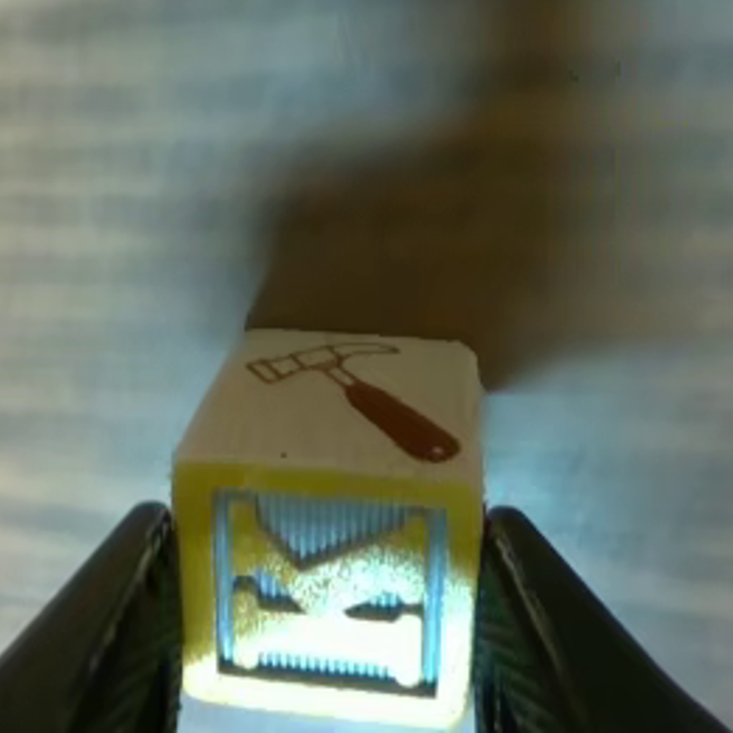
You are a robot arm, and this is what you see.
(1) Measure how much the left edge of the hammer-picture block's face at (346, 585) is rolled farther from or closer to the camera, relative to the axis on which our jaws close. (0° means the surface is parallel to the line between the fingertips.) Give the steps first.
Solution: Normal (right, down, forward): x=-0.11, y=0.35, z=-0.93
Line between the fingertips: x=1.00, y=0.00, z=0.04
Result: 8 degrees farther.
